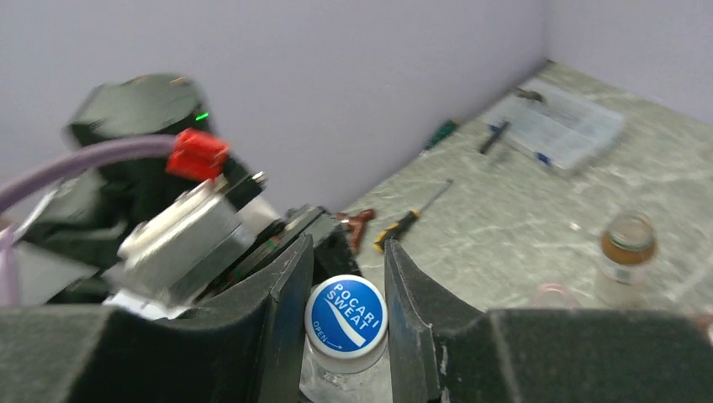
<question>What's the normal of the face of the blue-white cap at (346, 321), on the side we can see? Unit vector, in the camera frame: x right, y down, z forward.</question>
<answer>(0.01, -0.50, -0.86)</answer>
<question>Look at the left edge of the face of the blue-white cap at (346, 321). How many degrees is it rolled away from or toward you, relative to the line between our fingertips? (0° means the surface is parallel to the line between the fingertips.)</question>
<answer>2 degrees toward me</answer>
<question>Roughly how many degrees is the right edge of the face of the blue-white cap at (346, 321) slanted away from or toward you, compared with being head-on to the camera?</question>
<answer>1 degree toward me</answer>
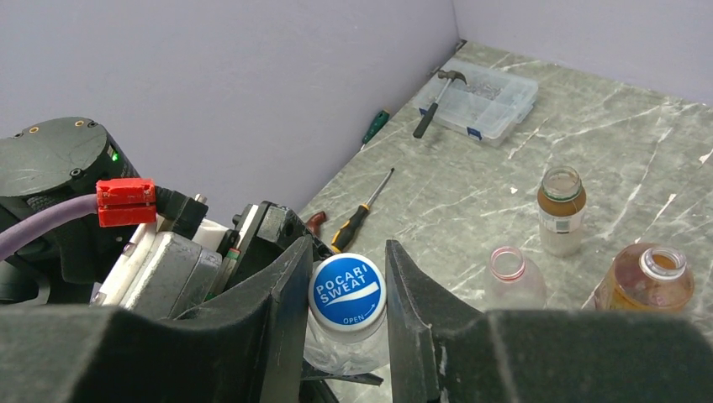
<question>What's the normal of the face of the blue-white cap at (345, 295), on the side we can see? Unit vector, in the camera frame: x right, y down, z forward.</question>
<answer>(-0.01, -0.39, -0.92)</answer>
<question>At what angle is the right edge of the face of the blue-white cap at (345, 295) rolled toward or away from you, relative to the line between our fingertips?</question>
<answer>1 degree away from me</answer>
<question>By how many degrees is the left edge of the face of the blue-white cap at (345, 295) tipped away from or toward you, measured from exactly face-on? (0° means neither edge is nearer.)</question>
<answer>2 degrees away from me</answer>
